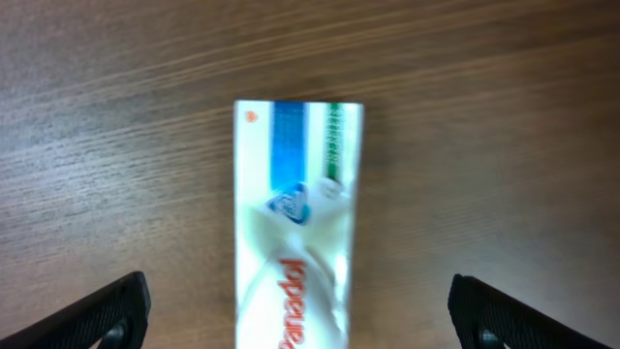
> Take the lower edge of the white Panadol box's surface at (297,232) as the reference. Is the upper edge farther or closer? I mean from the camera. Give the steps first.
Normal (right, down, forward): (-0.06, 0.14, -0.99)
Result: closer
